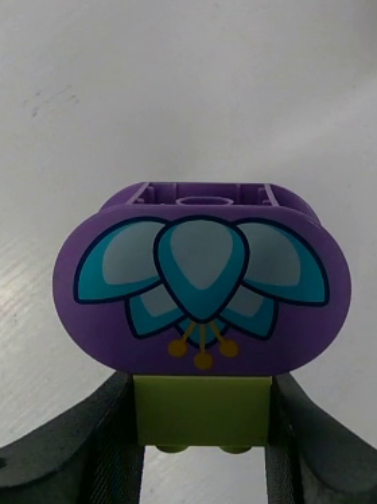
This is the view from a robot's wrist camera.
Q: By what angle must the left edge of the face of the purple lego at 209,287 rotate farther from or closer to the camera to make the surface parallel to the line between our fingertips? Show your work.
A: Normal (right, down, forward): [-0.07, 0.23, -0.97]
Line between the fingertips: [1.00, 0.01, -0.08]
Result: Turn it farther from the camera by 1°.
